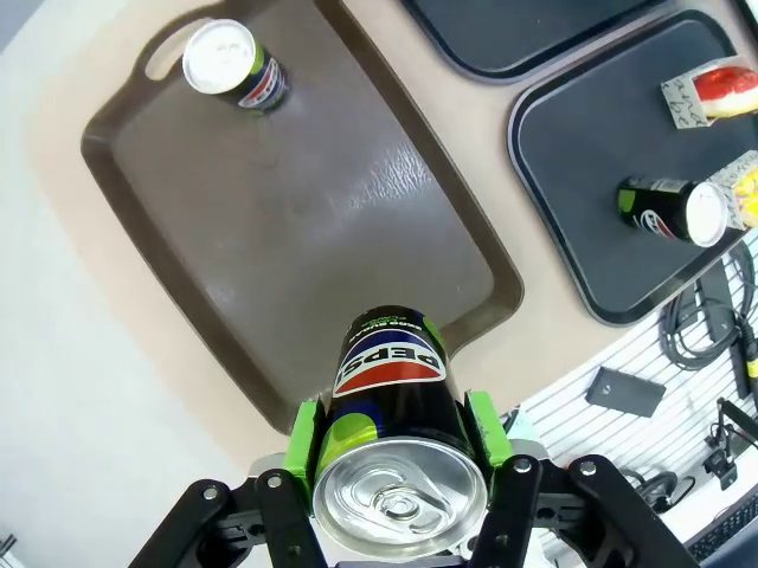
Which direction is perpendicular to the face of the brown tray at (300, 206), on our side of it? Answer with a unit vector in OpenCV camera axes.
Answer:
(-0.01, 0.27, -0.96)
